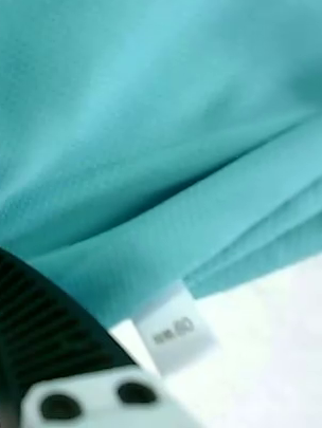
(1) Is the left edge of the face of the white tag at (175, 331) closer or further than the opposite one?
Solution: closer
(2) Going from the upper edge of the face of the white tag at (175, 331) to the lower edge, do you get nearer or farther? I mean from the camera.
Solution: farther
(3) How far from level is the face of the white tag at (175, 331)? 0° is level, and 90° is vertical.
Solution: 3°
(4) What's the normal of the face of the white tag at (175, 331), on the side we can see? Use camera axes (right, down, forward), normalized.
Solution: x=0.33, y=0.45, z=-0.83
